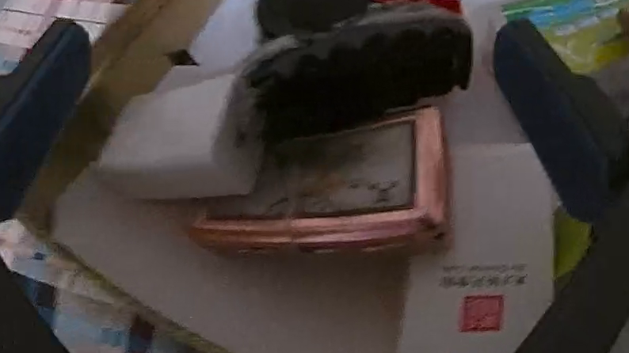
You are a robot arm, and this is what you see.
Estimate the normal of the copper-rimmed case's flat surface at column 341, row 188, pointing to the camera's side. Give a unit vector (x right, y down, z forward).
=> (-0.38, -0.46, -0.80)
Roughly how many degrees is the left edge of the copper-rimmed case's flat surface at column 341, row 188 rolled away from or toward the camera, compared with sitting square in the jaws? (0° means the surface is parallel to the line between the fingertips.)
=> Away from the camera by 25 degrees.
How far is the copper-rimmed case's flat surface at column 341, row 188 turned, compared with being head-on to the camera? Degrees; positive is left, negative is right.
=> 22
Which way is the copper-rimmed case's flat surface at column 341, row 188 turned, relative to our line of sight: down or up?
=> Up.
